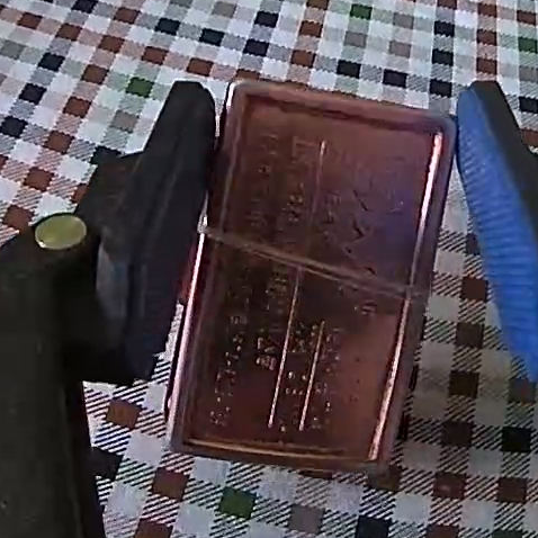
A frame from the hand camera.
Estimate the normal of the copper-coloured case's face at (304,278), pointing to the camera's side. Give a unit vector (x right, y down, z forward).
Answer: [0.00, 0.06, -1.00]
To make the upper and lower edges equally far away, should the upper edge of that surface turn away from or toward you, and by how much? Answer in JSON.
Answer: {"turn": "away", "degrees": 4}
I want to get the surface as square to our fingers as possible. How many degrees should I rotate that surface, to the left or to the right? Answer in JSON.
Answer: {"turn": "left", "degrees": 6}
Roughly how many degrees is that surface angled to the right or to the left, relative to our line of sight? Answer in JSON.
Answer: {"direction": "right", "degrees": 3}
